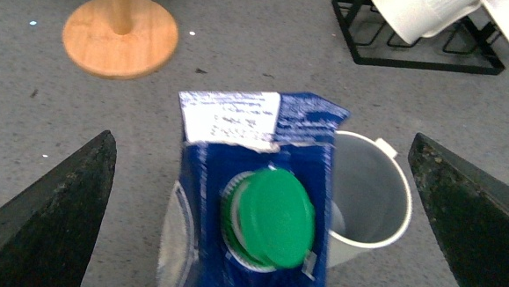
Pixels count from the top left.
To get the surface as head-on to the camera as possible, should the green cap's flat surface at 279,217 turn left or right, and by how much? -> Turn it 38° left.
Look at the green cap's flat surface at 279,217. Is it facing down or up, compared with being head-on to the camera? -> Up.
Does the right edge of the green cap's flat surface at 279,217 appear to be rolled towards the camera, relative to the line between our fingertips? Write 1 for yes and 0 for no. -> 0
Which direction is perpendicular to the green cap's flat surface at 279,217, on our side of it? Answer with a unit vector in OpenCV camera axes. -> x=0.57, y=-0.27, z=-0.78
